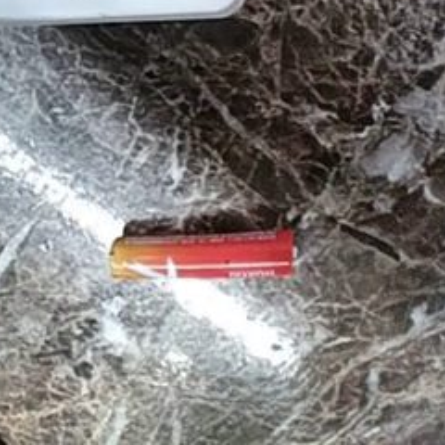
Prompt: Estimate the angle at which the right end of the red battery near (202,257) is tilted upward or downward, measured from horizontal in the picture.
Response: 0°

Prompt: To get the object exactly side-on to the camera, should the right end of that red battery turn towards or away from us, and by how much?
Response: turn it 7° away from us

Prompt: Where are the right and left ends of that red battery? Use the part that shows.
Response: (293,255) and (111,255)

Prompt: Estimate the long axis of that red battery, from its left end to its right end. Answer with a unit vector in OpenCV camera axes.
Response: (1.00, 0.01, -0.09)

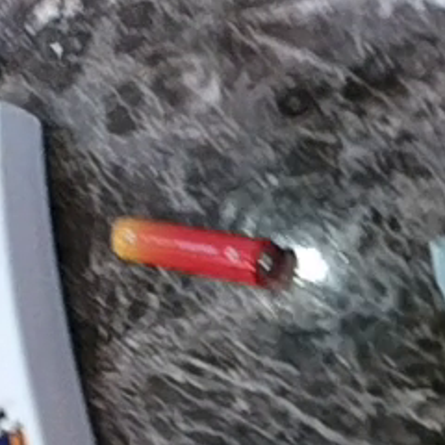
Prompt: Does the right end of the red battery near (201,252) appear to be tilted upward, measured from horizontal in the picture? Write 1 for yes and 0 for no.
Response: 0

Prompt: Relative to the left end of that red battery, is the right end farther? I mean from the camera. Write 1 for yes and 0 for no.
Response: 0

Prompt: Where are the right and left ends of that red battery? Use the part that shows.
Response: (290,267) and (111,237)

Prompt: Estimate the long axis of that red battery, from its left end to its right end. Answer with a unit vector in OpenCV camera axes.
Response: (0.81, 0.13, -0.57)

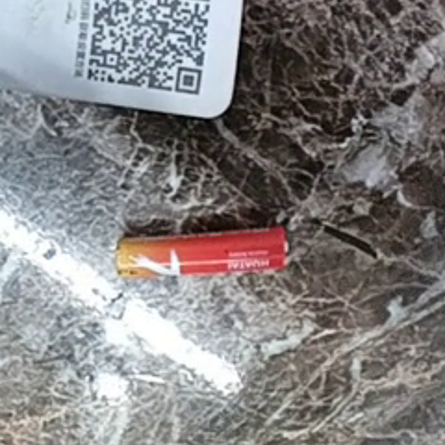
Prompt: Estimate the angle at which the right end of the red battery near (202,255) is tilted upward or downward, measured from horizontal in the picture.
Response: 3° upward

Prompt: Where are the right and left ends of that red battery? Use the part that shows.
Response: (286,249) and (117,258)

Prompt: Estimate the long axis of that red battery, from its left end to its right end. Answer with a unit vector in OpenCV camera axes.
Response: (1.00, -0.05, 0.02)

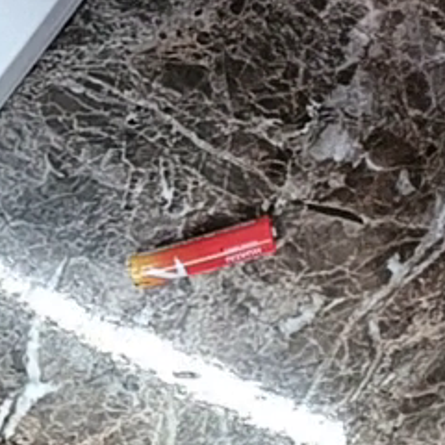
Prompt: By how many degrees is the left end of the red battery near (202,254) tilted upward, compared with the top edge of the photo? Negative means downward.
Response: -15

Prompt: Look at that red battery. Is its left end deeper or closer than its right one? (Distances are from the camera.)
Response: deeper

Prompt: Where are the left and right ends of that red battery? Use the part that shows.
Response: (129,273) and (274,234)

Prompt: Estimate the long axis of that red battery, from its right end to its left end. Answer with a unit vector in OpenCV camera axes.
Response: (-0.96, 0.25, 0.13)

